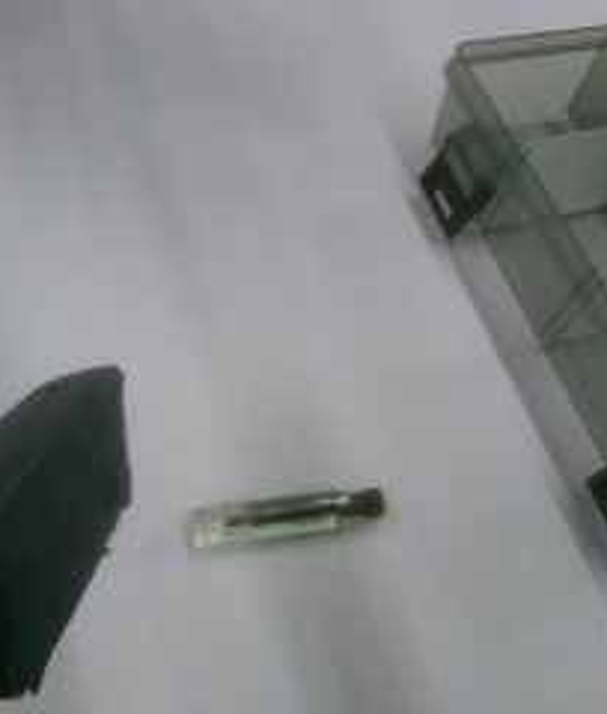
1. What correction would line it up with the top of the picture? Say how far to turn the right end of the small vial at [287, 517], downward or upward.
Turn it down by 8°.
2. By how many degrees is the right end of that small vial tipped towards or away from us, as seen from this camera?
Away by 1°.
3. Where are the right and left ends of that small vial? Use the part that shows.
[384, 503] and [187, 531]
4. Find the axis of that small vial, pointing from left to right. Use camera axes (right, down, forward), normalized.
(0.99, -0.12, 0.07)
